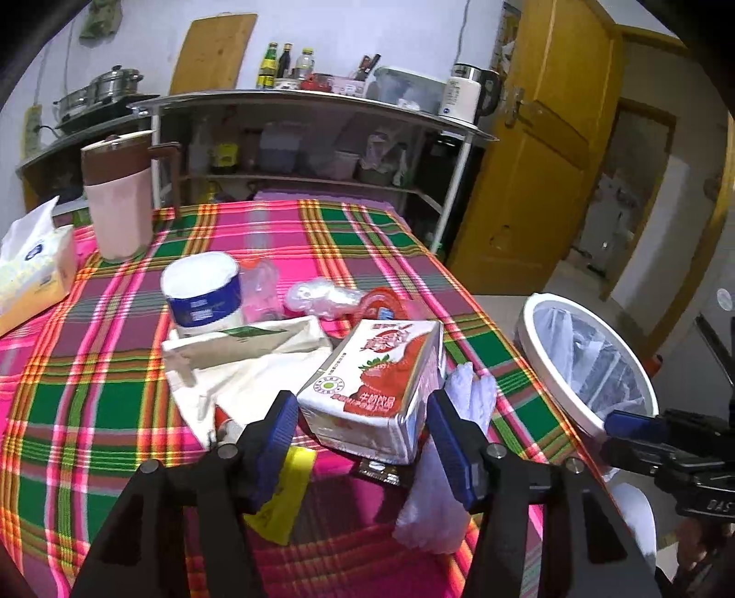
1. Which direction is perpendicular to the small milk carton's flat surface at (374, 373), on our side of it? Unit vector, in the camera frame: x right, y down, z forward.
[-0.19, -0.85, -0.49]
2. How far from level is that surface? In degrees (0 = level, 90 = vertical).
23°.
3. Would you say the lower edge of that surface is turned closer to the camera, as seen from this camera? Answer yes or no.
Yes.
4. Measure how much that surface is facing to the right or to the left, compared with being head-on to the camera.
14° left.
